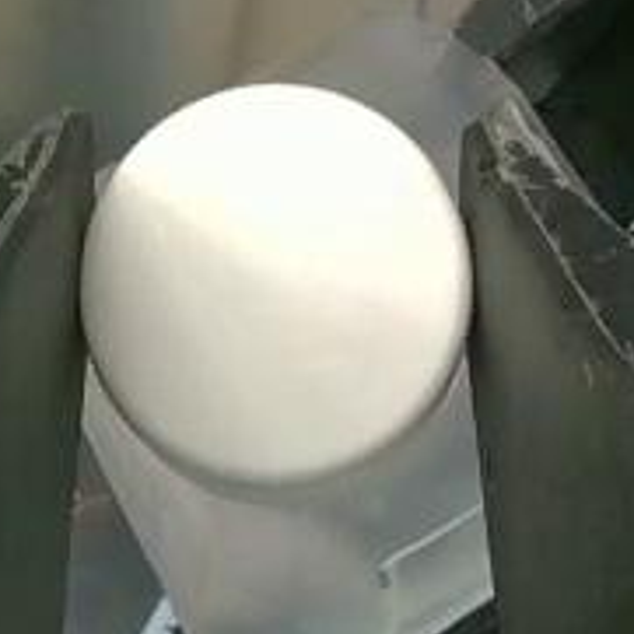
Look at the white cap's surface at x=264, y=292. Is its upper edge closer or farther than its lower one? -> Farther
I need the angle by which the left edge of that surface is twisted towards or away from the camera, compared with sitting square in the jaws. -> 1° towards the camera
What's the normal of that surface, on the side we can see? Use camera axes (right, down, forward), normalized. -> (0.02, -0.30, -0.95)
